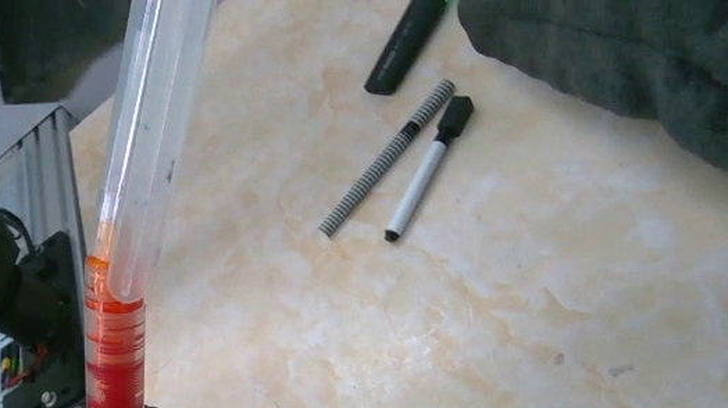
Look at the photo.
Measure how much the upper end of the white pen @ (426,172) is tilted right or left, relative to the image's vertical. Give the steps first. Ends: upper (466,97); lower (388,241)
Result: 28° right.
